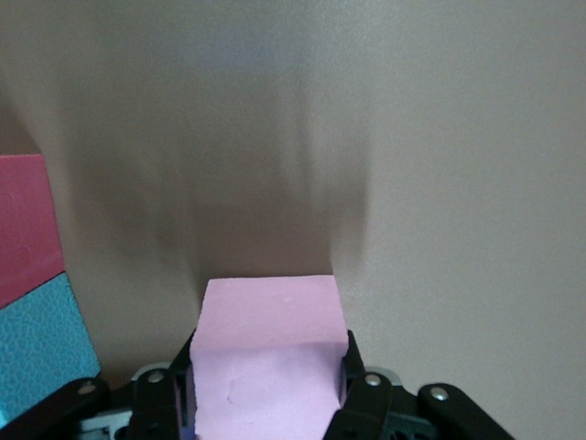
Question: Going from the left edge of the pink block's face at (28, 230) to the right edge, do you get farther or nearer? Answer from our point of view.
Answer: farther

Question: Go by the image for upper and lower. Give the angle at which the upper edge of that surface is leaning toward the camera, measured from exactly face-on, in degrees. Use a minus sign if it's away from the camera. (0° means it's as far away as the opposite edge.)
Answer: -2

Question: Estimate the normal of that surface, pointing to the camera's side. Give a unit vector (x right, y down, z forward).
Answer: [1.00, -0.03, 0.00]

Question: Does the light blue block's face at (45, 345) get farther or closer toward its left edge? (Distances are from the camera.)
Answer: closer

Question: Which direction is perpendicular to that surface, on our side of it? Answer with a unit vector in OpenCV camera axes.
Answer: [0.98, -0.18, -0.03]

